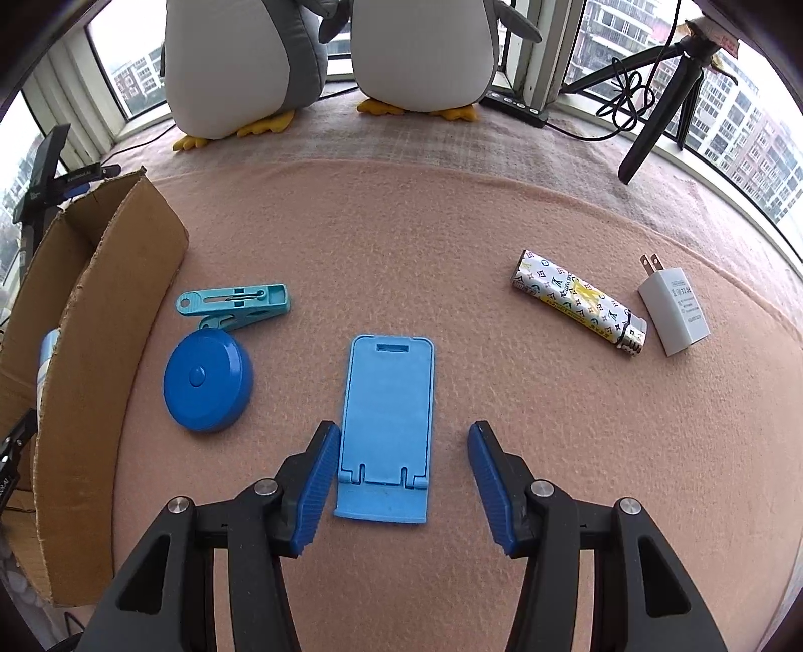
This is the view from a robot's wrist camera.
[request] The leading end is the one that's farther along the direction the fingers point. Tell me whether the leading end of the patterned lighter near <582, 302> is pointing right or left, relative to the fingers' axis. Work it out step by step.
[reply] Ends: left <517, 264>; right <644, 344>
Axis, right to left (right, down, forward): [-0.86, -0.46, 0.22]
Fingers: [0.00, -0.19, 0.98]
Result: left
